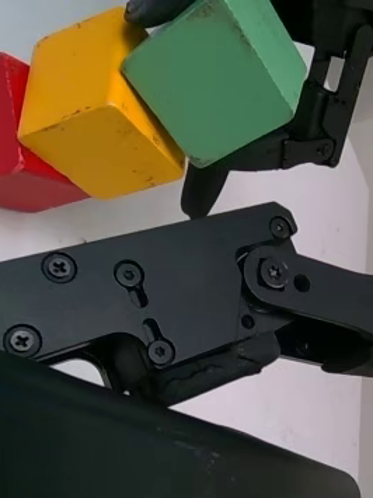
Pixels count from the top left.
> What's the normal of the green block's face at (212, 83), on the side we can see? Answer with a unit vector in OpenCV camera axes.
[-0.19, 0.68, -0.71]
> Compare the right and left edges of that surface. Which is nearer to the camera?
Right
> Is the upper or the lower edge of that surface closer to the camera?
Upper
